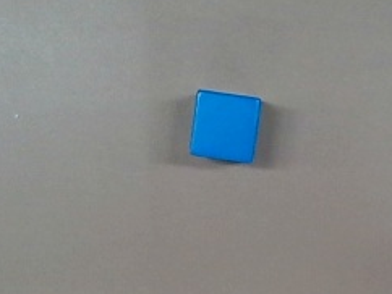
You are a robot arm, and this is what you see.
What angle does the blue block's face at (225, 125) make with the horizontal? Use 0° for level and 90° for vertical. 4 deg
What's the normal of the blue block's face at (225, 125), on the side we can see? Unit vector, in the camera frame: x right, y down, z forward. x=-0.03, y=0.01, z=-1.00
